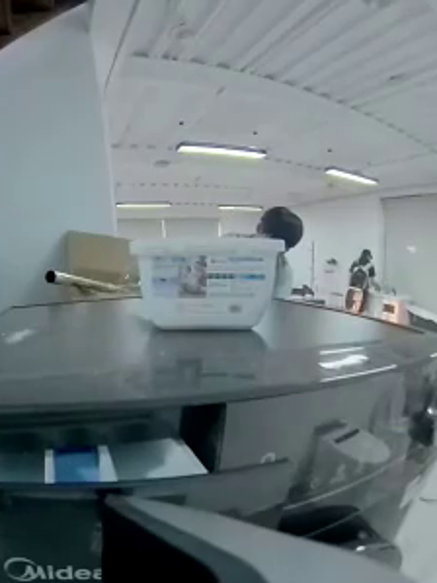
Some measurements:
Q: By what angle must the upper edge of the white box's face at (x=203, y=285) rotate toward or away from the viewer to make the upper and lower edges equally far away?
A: Turn it 8 degrees away from the viewer.
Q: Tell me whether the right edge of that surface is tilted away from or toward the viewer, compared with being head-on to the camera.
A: Away.
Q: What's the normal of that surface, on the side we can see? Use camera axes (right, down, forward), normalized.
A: [0.22, 0.16, -0.96]
